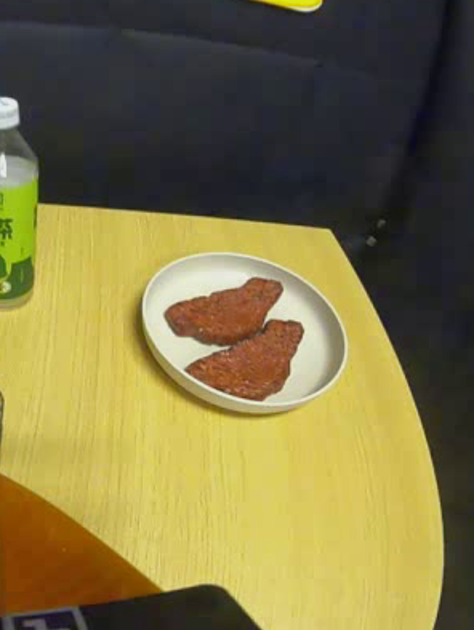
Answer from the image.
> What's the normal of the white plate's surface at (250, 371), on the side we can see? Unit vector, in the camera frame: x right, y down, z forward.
(0.25, -0.70, -0.67)
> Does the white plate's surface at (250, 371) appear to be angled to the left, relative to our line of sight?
no
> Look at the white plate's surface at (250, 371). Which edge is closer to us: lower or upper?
the lower edge
